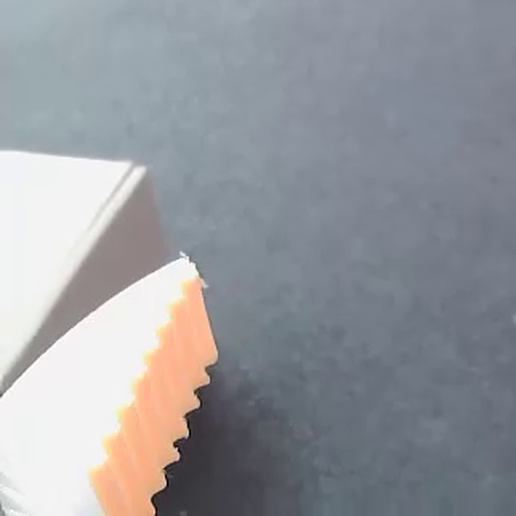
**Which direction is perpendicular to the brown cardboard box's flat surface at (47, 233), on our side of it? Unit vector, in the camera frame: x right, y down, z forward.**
[-0.12, -0.78, -0.61]

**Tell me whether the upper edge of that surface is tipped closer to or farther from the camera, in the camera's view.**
Farther.

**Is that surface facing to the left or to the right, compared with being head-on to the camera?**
Left.

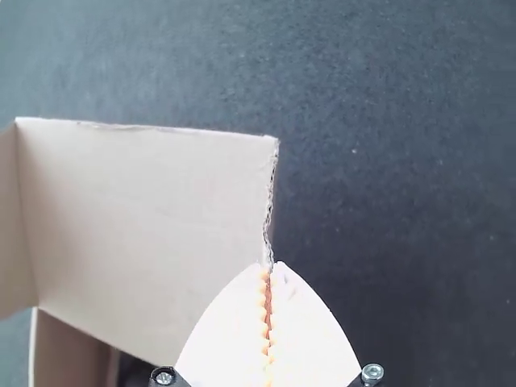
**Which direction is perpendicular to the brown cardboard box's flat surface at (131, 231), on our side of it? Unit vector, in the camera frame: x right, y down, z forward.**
[-0.35, 0.11, -0.93]

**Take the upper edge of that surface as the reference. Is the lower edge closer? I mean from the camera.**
No.

